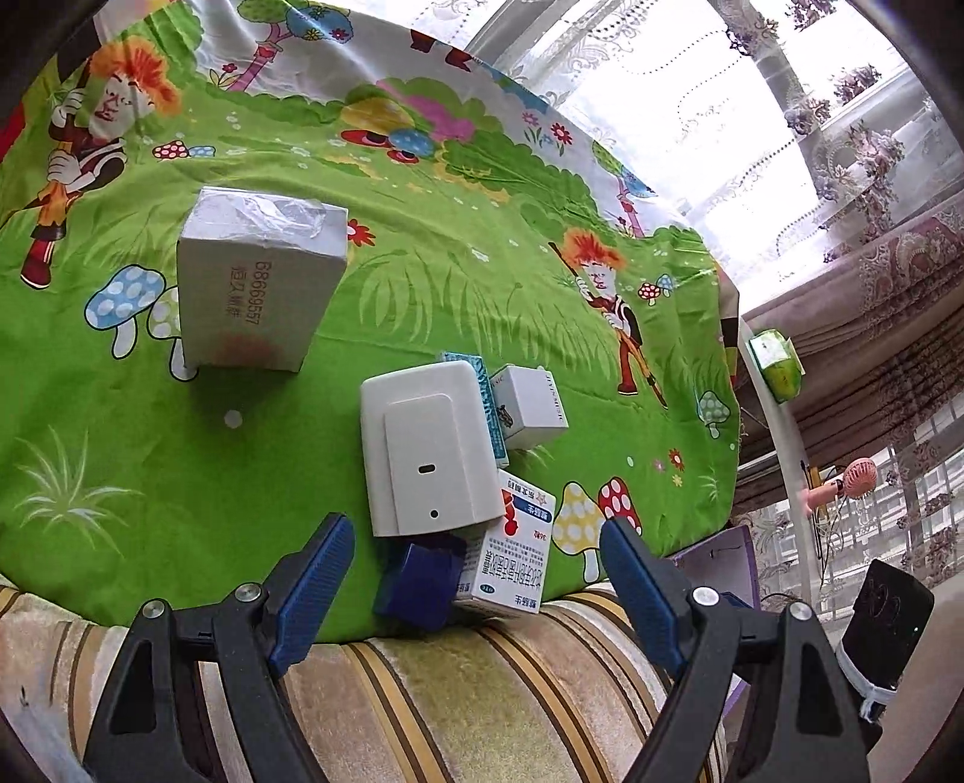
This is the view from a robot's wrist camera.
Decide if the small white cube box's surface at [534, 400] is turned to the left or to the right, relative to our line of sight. to the right
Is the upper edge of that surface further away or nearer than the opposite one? further away
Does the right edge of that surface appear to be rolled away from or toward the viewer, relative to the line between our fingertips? away from the viewer
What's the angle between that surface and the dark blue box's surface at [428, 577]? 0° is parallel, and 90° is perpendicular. 7 degrees
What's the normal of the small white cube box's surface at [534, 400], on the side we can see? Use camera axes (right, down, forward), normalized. [0.59, -0.42, -0.69]
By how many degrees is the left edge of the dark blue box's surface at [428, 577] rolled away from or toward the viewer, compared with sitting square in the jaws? 28 degrees toward the viewer
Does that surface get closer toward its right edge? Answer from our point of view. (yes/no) no
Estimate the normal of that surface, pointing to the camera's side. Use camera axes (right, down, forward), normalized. [0.49, -0.47, -0.73]
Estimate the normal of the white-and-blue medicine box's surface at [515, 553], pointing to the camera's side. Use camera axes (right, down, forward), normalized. [0.56, -0.45, -0.70]
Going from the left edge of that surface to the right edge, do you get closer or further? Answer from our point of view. further
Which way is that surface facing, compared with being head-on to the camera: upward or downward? upward
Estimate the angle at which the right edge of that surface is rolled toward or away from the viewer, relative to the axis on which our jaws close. 32 degrees away from the viewer
